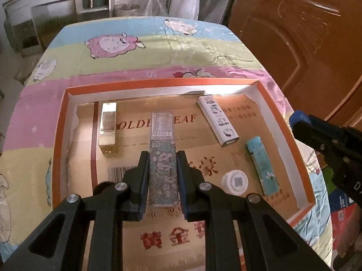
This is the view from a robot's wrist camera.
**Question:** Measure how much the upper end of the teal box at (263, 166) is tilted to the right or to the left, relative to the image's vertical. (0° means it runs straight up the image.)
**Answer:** 20° left

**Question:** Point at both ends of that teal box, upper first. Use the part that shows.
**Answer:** (252, 138) and (272, 195)

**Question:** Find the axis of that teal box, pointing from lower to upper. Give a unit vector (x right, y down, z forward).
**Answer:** [-0.26, -0.89, 0.37]

